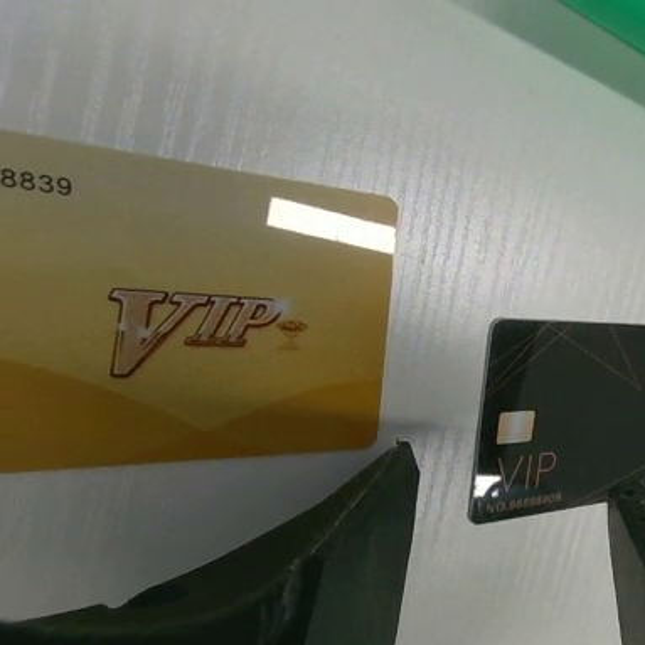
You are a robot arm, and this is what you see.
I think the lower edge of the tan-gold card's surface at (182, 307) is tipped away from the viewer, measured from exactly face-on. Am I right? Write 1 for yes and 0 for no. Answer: 1
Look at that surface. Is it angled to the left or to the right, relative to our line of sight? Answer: right
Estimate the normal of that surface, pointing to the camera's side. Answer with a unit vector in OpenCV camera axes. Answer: [0.33, 0.17, -0.93]
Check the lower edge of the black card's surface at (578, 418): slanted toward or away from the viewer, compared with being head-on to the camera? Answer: away
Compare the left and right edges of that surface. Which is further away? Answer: right
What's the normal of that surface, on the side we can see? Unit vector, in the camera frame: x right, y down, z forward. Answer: [0.32, 0.17, -0.93]
